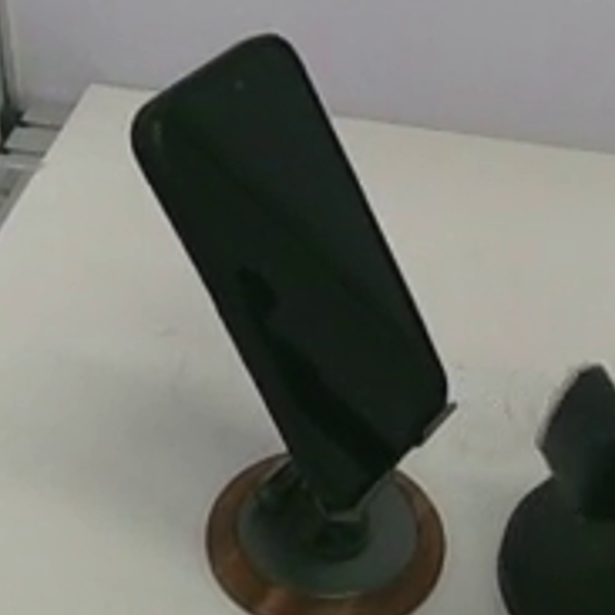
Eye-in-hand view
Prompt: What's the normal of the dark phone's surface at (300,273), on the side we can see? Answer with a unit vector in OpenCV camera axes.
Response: x=0.67, y=-0.06, z=-0.74

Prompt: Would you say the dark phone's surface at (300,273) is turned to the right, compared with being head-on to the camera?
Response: yes

